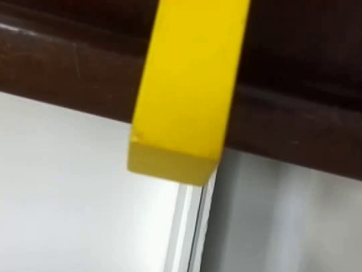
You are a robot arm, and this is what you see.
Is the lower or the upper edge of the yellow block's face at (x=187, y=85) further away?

upper

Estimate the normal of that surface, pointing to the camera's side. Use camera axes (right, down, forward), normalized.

[0.11, -0.38, -0.92]

